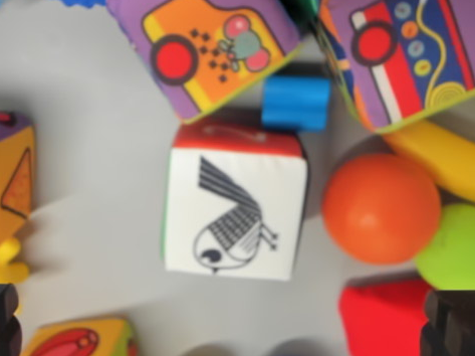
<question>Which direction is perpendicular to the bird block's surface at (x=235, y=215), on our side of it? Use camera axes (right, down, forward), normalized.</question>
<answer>x=0.00, y=0.27, z=-0.96</answer>
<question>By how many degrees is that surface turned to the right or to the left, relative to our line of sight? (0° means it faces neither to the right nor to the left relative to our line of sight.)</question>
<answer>0 degrees.</answer>
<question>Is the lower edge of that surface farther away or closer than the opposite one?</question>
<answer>Farther away.</answer>
